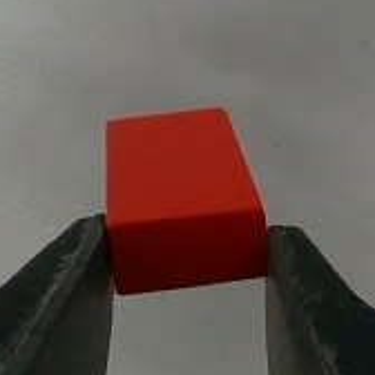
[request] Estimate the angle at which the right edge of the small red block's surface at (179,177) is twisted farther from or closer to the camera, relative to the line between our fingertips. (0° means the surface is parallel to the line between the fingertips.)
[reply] Closer to the camera by 2°.
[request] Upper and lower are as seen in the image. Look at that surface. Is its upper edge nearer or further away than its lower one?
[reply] Further away.
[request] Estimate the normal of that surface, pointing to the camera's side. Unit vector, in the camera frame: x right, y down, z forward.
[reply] (-0.05, -0.90, -0.43)
